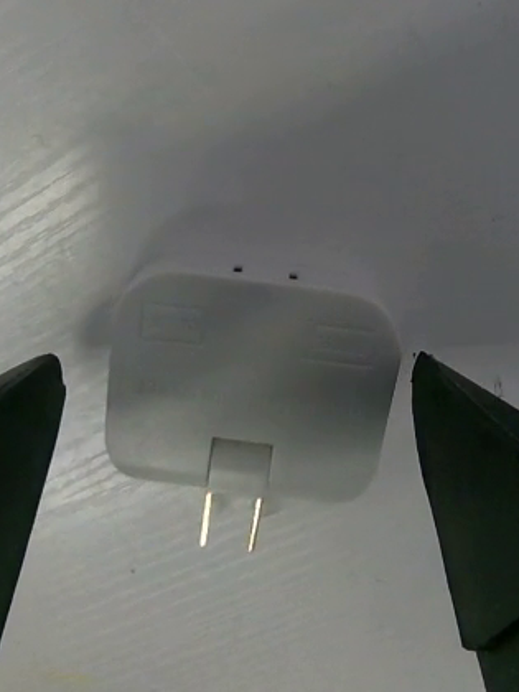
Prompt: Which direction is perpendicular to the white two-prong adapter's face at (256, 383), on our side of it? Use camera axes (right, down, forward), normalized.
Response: x=-0.01, y=0.36, z=-0.93

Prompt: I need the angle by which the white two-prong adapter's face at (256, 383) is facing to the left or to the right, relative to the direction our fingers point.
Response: 0 degrees

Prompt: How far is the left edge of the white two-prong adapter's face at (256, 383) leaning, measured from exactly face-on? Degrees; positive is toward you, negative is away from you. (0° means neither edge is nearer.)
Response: -1

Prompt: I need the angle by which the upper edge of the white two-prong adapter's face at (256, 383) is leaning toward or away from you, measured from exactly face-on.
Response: Toward by 25 degrees

